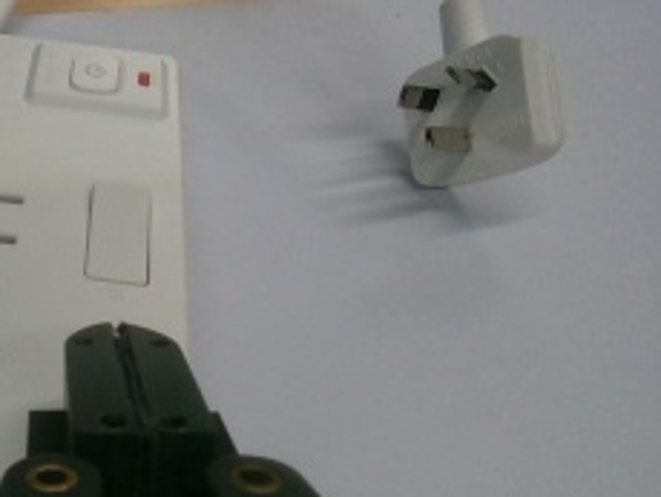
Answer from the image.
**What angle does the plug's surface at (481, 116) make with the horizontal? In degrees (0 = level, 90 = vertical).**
75 deg

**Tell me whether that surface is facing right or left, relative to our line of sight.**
left

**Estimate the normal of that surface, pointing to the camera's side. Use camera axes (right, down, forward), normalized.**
[-0.59, 0.05, -0.81]

